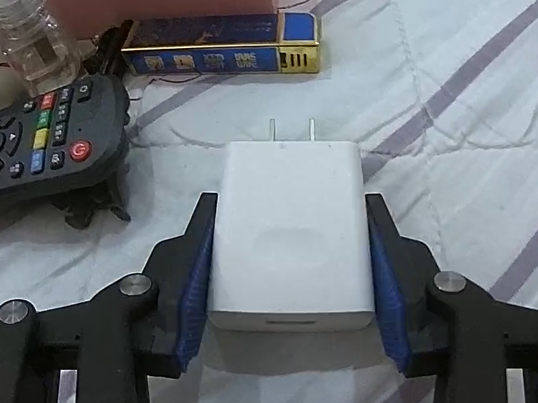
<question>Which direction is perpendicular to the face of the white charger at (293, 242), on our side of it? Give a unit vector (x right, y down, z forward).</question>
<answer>x=-0.06, y=-0.46, z=-0.88</answer>
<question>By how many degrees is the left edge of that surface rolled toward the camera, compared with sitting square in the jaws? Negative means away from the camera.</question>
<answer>-1</answer>
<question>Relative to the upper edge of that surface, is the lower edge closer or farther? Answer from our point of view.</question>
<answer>Closer.</answer>
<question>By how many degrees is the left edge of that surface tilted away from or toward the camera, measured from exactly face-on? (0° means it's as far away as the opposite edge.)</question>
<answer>Away from the camera by 1 degree.</answer>
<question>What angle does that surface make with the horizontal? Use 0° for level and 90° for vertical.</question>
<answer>3 degrees.</answer>
